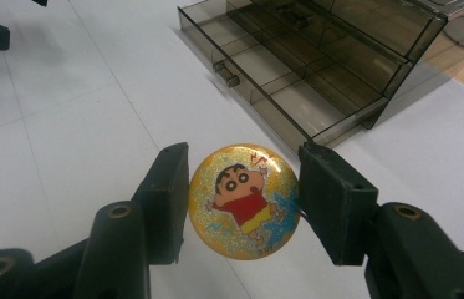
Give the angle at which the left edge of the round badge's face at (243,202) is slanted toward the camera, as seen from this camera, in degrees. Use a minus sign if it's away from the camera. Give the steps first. Normal (right, down, forward): [0.01, -0.18, -0.98]
Result: 3
